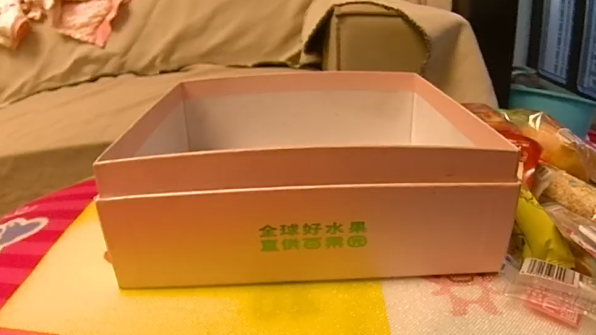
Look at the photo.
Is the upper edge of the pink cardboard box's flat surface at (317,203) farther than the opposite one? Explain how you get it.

Normal (right, down, forward): (0.05, 0.20, -0.98)
Result: No

